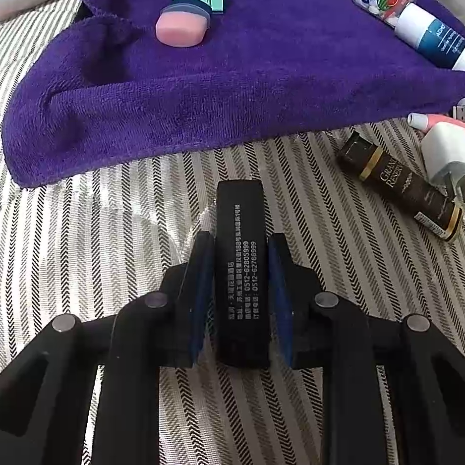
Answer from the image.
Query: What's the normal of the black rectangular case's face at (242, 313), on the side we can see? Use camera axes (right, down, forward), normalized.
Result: (0.04, -0.23, -0.97)
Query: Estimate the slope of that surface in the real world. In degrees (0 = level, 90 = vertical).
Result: 7 degrees
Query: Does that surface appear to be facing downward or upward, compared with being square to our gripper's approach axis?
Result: upward
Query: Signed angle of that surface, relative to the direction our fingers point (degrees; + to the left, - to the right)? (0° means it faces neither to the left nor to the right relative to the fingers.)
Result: -4
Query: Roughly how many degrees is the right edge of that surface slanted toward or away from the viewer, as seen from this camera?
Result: away from the viewer by 4 degrees
